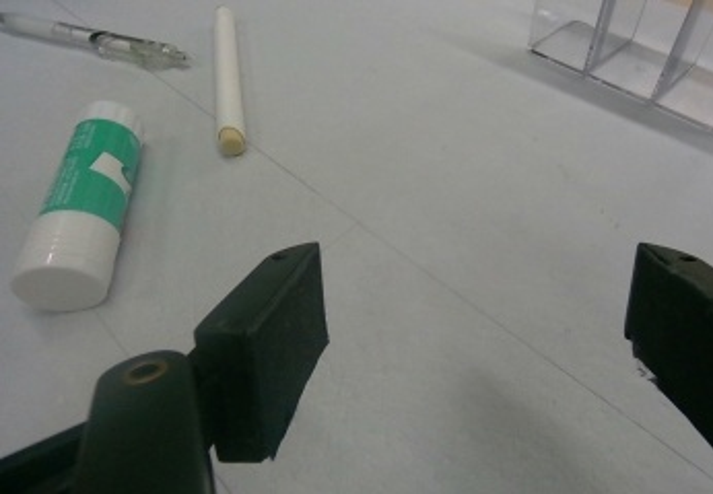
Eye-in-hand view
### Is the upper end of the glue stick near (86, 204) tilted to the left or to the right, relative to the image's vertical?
right

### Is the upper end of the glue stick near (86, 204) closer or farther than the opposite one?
farther

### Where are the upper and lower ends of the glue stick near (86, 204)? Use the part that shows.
(119, 104) and (51, 309)

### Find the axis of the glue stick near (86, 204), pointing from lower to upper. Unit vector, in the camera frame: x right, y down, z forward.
x=-0.12, y=-0.77, z=0.63

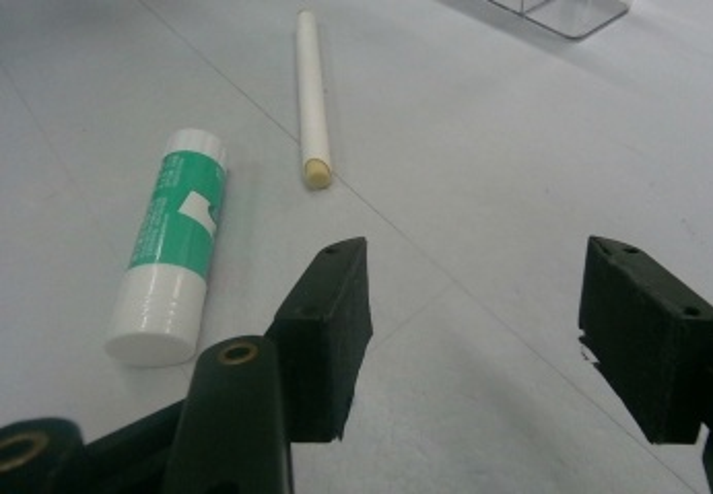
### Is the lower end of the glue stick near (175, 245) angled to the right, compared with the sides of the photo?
no

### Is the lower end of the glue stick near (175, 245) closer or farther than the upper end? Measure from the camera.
closer

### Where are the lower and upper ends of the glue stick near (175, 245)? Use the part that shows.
(145, 366) and (203, 131)

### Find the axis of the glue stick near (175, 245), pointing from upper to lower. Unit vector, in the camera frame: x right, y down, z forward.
x=0.03, y=0.81, z=-0.59

